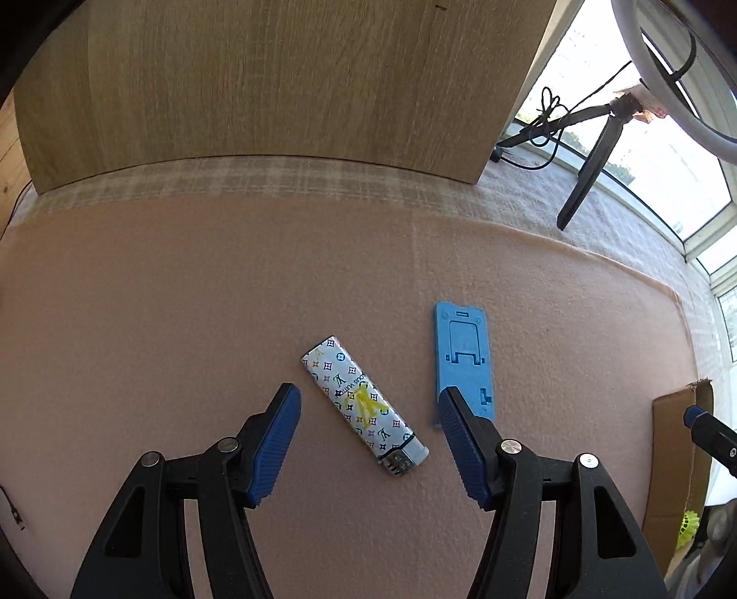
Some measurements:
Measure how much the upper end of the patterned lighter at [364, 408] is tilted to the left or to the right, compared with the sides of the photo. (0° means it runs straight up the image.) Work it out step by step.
Ends: upper [316, 346]; lower [414, 468]
Result: Left by 39 deg.

